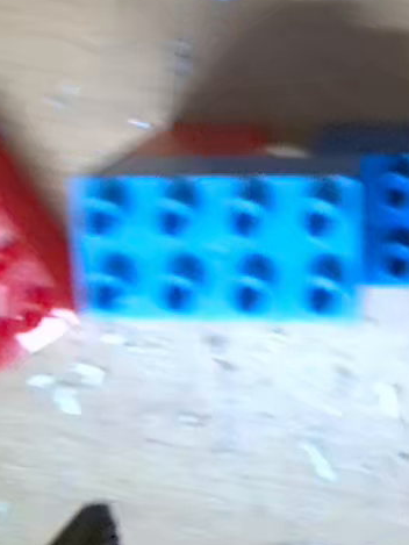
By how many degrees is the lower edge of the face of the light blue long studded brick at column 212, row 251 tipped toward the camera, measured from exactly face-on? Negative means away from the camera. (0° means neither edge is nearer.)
-18
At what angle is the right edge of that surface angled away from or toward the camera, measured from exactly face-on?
Toward the camera by 14°.
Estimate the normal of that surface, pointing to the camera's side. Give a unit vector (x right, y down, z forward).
[-0.25, 0.32, -0.92]
